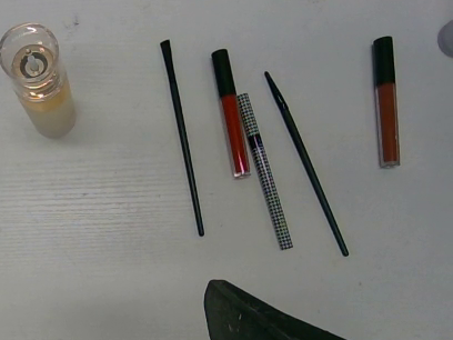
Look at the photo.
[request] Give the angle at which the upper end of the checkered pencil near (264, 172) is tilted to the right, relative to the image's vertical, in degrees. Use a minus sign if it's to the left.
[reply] -16
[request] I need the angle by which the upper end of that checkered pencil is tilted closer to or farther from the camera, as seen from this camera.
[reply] farther from the camera by 4°
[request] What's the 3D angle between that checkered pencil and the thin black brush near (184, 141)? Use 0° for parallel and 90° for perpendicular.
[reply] 5°
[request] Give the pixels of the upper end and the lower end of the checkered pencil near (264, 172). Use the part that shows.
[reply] (241, 94) and (286, 249)
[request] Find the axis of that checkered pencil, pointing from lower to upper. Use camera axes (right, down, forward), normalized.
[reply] [-0.28, -0.95, 0.10]
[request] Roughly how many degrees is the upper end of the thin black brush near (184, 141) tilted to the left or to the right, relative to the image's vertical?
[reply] to the left by 11°
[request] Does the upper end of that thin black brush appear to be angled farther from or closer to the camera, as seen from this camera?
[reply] farther from the camera
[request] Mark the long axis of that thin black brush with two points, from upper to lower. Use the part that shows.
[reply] (164, 40) and (202, 236)
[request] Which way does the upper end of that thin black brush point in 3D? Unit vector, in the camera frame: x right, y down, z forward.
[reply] [-0.20, -0.97, 0.14]
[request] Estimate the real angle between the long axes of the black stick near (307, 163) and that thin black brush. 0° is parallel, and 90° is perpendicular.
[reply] 11°
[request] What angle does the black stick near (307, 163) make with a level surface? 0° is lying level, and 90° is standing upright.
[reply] 0°
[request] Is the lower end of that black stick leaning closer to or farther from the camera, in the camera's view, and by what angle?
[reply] closer to the camera by 2°
